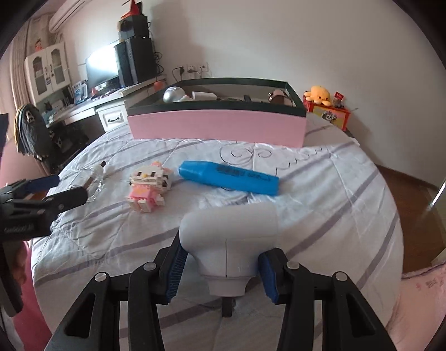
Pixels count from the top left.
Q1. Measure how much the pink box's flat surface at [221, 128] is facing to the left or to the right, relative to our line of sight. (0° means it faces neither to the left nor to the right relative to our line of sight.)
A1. 14° left.

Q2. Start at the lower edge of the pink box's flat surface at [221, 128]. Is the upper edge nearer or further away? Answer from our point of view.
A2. Nearer.

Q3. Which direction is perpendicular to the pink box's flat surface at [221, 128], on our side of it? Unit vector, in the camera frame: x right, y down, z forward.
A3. [-0.22, 0.61, -0.76]

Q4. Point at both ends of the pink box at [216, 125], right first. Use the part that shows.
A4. [305, 134] and [127, 128]

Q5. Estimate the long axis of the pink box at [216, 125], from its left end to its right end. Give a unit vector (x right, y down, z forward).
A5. [0.97, 0.10, -0.20]

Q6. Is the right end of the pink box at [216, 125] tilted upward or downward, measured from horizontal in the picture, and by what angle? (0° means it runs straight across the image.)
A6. 2° down.

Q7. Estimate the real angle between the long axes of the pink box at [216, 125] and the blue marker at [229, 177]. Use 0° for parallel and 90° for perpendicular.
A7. 5°.

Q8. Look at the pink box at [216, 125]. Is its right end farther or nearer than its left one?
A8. Nearer.

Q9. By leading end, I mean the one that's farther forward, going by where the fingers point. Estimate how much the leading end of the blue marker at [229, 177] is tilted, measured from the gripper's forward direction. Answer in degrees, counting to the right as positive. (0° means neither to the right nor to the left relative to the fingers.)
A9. -73

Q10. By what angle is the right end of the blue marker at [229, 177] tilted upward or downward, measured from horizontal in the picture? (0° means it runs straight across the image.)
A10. 11° down.

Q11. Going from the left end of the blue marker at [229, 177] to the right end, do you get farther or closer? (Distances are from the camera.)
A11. Closer.

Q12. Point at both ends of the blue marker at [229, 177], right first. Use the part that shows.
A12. [278, 187] and [179, 167]

